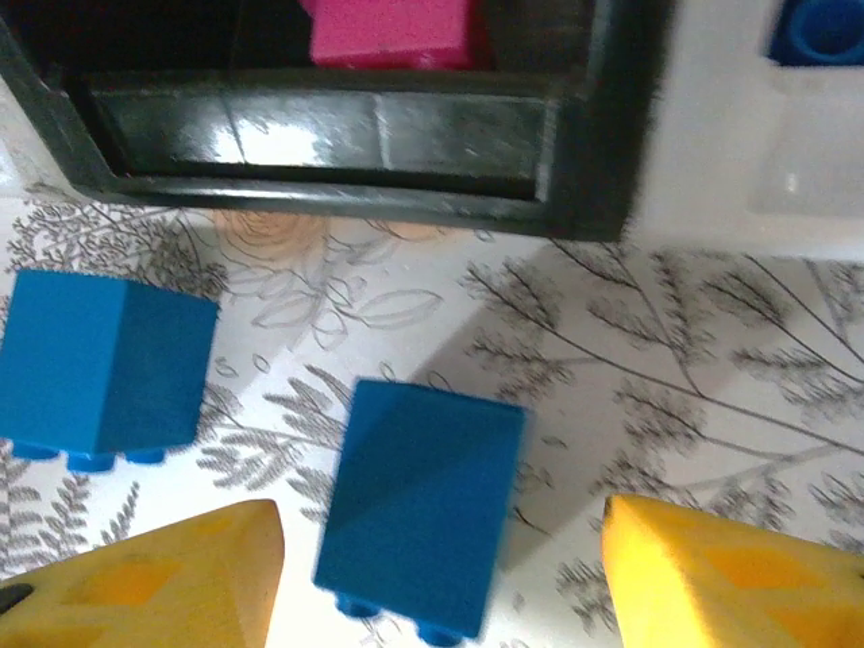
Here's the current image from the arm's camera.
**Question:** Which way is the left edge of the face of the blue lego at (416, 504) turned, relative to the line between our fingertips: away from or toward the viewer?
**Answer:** away

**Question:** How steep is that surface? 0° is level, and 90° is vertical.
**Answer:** 2 degrees

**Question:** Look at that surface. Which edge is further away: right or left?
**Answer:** left

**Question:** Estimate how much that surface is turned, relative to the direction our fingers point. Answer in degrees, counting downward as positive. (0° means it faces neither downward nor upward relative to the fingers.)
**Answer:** -33

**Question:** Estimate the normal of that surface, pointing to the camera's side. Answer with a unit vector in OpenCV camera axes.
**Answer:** (-0.21, -0.14, -0.97)

